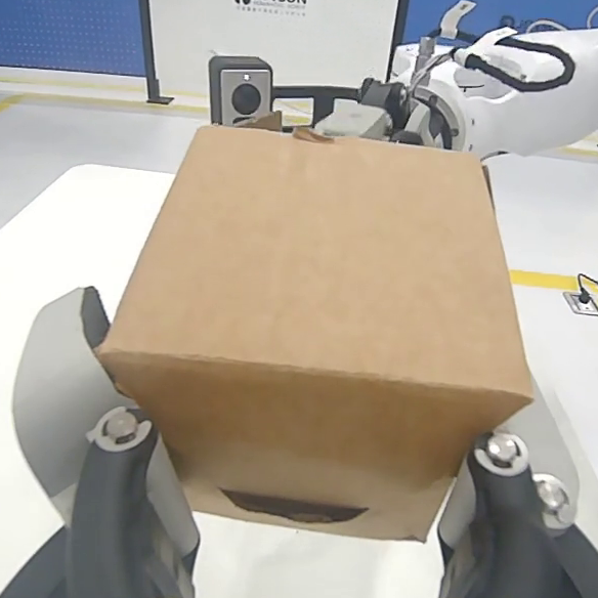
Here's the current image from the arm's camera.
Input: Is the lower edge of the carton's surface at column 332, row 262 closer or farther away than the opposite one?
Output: closer
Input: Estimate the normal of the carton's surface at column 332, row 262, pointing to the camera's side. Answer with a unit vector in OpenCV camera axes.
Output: x=0.03, y=-0.52, z=-0.86
